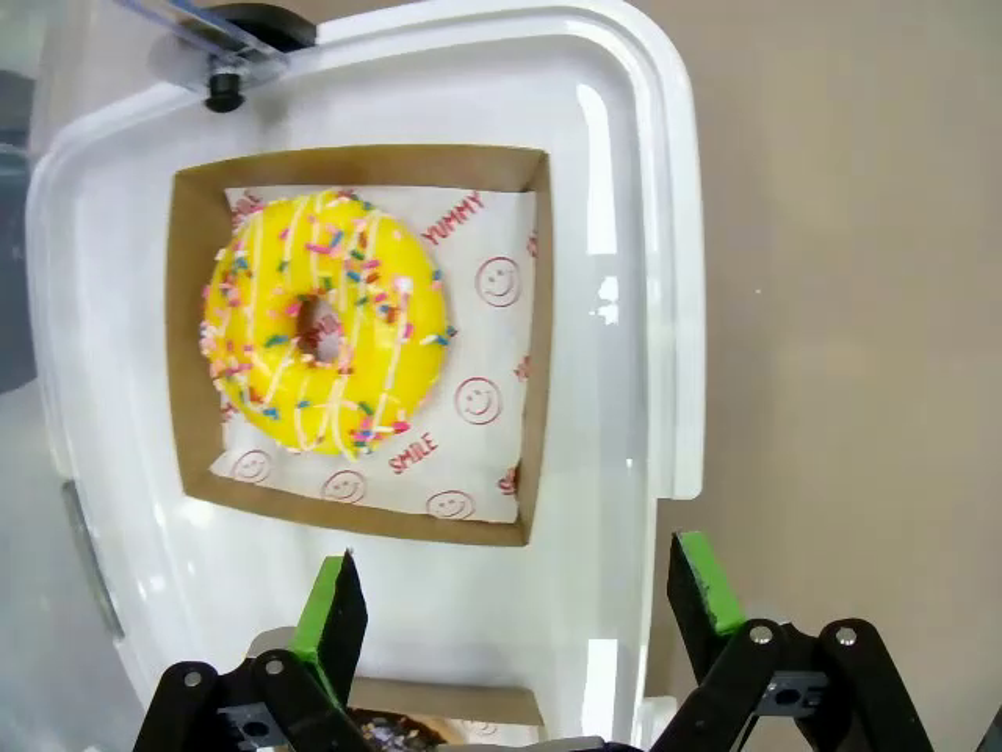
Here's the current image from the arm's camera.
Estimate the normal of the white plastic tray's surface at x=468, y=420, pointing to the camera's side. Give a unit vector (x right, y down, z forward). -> x=-0.13, y=0.19, z=-0.97
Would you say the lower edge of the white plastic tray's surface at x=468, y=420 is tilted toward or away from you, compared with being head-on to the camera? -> away from me
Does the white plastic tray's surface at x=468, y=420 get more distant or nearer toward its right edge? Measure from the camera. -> nearer
